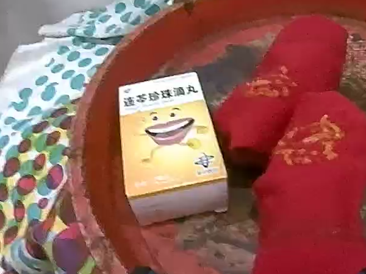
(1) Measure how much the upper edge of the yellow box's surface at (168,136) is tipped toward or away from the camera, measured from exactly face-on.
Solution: 42° away
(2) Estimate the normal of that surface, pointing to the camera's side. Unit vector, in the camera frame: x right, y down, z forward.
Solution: (-0.11, -0.66, -0.74)
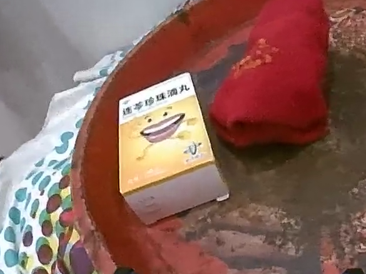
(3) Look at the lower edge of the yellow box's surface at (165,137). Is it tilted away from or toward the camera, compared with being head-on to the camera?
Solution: Toward
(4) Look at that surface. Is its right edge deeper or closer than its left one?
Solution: Closer
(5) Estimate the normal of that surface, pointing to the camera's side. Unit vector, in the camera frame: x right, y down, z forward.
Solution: (-0.35, -0.69, -0.63)
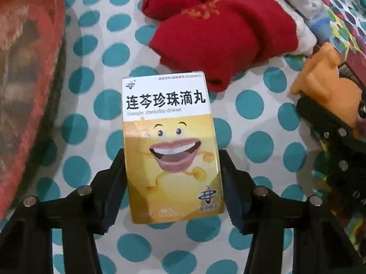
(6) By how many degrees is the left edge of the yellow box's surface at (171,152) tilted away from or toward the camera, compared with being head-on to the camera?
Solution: 2° toward
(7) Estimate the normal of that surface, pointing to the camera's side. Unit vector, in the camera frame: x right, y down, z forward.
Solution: (0.09, -0.11, -0.99)
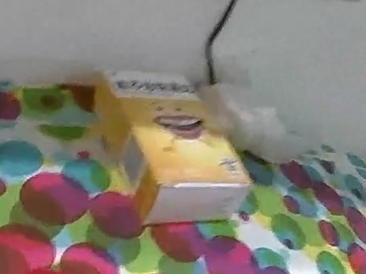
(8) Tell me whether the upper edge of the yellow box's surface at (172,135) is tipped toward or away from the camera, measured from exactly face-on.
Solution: Away
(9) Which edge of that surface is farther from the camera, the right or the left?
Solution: Right
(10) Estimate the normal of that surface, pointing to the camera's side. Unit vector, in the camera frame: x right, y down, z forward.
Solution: (0.34, -0.73, -0.59)
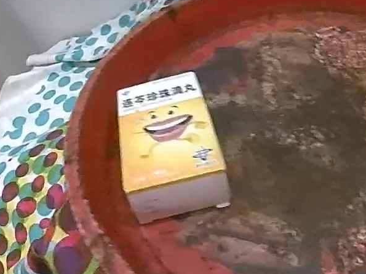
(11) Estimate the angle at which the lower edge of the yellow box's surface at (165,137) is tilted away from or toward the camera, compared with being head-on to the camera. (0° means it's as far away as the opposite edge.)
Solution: 45° toward
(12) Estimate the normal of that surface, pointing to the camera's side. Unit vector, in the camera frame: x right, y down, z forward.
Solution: (-0.16, -0.70, -0.70)
